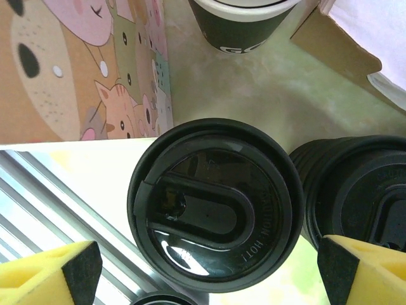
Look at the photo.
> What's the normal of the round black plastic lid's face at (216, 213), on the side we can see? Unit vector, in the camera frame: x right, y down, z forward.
x=-0.03, y=0.07, z=-1.00
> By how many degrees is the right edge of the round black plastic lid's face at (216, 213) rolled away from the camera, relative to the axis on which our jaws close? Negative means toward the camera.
-1
